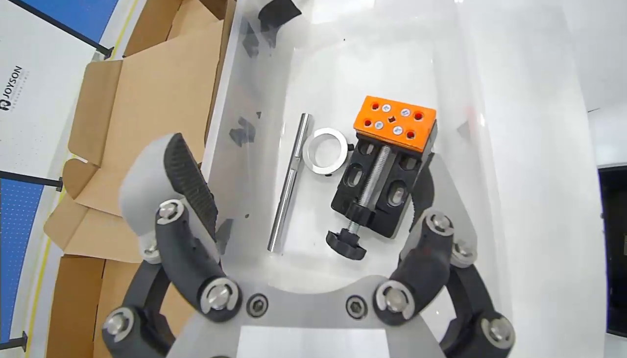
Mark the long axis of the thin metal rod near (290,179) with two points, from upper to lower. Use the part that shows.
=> (306,113) and (271,252)
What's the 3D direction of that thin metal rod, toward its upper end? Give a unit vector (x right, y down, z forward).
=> (0.22, -0.96, 0.14)
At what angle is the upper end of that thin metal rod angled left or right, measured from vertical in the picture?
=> 14 degrees right
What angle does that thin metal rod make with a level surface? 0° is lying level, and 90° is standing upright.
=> 2 degrees
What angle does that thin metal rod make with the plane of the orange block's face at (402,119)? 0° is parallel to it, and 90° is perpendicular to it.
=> 3 degrees
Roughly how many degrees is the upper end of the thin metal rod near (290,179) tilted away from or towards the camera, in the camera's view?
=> 7 degrees away
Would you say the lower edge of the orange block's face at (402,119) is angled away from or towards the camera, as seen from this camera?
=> towards
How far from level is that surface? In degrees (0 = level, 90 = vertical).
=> 1 degree
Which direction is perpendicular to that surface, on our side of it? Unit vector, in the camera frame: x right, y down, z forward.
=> (-0.37, -0.17, -0.92)
